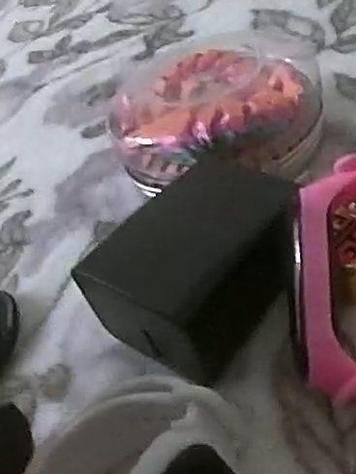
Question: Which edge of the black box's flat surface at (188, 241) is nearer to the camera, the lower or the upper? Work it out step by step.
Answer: Normal (right, down, forward): (-0.27, -0.71, -0.65)
Result: the lower edge

